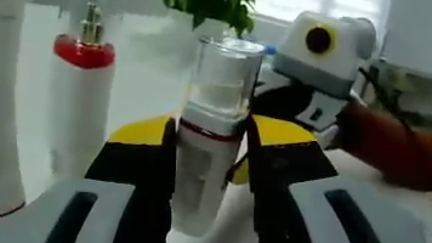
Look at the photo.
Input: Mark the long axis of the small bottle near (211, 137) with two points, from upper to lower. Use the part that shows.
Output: (231, 37) and (187, 234)
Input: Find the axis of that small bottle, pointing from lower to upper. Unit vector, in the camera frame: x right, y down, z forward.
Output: x=0.18, y=-0.90, z=-0.40
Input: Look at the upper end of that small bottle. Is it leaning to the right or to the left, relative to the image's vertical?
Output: to the right
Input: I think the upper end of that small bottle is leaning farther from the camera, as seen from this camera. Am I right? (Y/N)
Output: N
